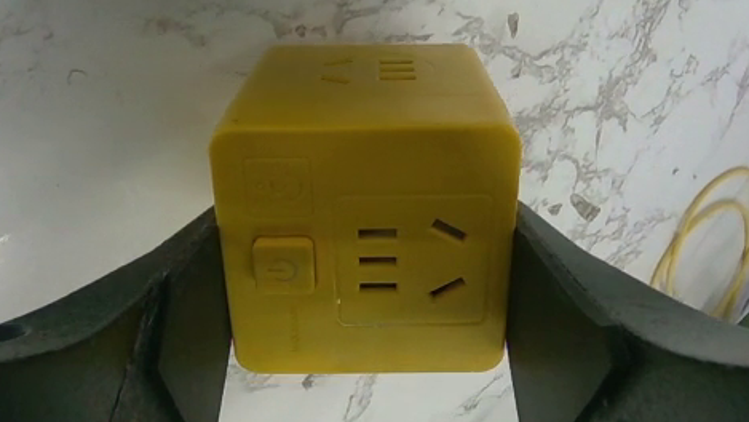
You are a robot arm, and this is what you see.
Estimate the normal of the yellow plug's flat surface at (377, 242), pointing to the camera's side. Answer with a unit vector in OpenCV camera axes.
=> [0.02, 0.43, -0.90]
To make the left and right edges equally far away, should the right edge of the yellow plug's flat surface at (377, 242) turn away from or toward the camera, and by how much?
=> Turn it toward the camera by 1 degree
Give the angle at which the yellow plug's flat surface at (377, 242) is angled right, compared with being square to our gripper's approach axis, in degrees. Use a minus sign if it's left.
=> 1
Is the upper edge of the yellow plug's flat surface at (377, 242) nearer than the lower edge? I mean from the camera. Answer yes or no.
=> Yes
